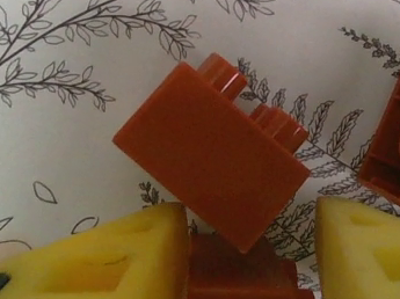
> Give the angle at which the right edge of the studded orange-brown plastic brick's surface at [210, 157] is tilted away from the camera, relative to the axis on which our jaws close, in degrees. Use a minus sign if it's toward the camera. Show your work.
Normal (right, down, forward): x=0.02, y=0.14, z=-0.99
Line between the fingertips: x=0.99, y=0.00, z=-0.11
Result: 7
